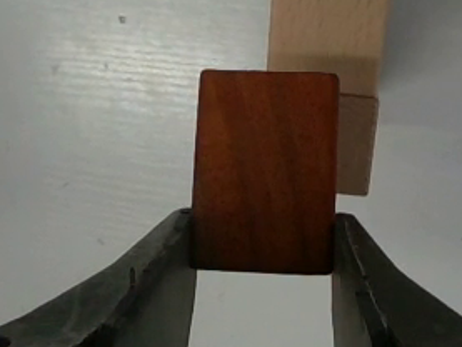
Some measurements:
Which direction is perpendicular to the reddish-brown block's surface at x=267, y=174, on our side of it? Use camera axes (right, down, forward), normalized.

(-0.12, -0.06, -0.99)

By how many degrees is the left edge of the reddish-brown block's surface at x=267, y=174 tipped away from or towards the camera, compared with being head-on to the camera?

away from the camera by 4°

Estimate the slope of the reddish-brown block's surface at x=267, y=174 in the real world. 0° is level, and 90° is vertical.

29°

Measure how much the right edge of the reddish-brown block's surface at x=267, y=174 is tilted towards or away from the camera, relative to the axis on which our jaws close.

towards the camera by 2°

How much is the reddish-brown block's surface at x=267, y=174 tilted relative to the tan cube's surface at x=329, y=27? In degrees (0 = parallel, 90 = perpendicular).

28°

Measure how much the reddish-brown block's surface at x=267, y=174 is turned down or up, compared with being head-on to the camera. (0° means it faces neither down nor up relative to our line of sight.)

up by 4°

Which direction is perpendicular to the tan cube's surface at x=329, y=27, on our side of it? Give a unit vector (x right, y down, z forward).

(-0.17, 0.41, -0.90)

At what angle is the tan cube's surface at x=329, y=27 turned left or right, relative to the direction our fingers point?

left by 5°

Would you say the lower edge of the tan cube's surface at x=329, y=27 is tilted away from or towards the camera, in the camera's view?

away from the camera

